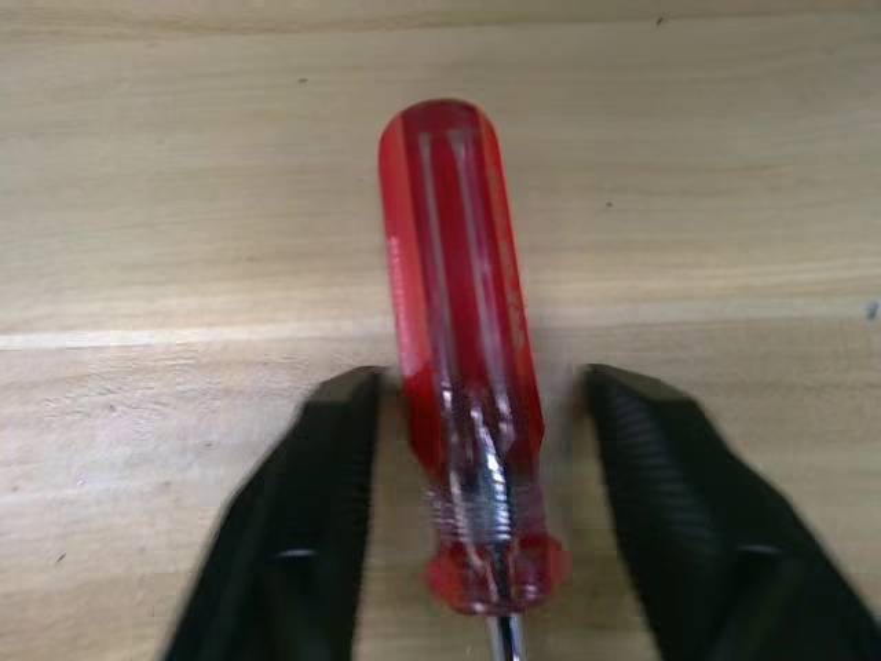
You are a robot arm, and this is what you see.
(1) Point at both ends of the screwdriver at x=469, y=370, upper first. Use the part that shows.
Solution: x=429, y=100 and x=511, y=660
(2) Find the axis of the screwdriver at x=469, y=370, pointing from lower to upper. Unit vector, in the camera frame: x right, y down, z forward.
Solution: [-0.14, -0.98, 0.17]
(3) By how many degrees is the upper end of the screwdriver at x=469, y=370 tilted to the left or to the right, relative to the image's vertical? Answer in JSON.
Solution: {"direction": "left", "degrees": 8}
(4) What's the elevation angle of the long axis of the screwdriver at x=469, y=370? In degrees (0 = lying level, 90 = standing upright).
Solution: 0°
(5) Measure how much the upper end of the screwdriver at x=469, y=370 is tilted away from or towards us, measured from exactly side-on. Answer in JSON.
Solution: {"direction": "away", "degrees": 7}
